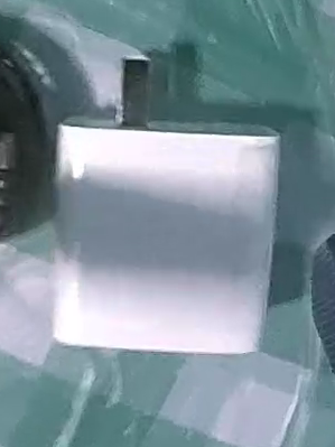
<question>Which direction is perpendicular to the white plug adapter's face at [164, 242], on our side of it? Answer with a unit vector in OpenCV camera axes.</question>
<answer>x=-0.01, y=0.24, z=-0.97</answer>
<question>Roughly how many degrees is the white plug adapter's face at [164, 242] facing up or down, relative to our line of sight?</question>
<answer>15 degrees down.</answer>
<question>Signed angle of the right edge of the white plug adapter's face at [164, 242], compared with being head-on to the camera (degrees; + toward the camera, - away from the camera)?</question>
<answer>1</answer>
